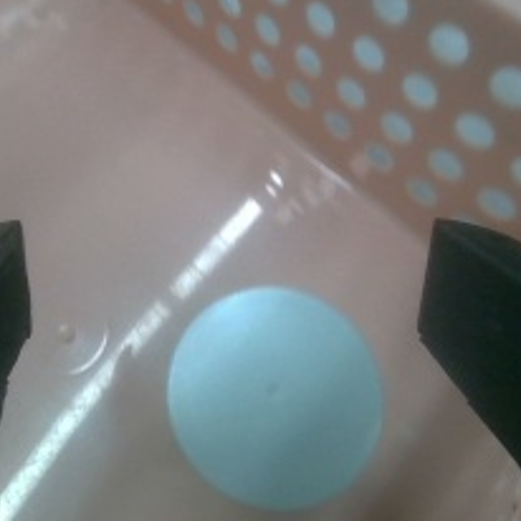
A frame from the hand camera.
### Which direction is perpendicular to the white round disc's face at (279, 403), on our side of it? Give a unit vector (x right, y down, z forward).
x=0.09, y=-0.25, z=-0.96

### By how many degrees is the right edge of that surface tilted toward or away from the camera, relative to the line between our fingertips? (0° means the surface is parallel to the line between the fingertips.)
3° toward

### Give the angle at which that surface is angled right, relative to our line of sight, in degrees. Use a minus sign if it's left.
7

